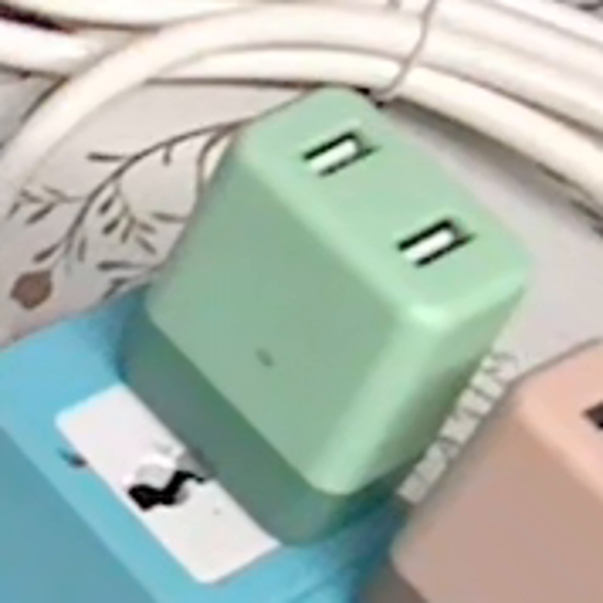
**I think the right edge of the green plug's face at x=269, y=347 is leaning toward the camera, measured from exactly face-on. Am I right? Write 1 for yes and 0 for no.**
1

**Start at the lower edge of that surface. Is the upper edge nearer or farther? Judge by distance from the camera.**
nearer

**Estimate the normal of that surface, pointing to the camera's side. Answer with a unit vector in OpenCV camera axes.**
(-0.61, 0.29, -0.74)

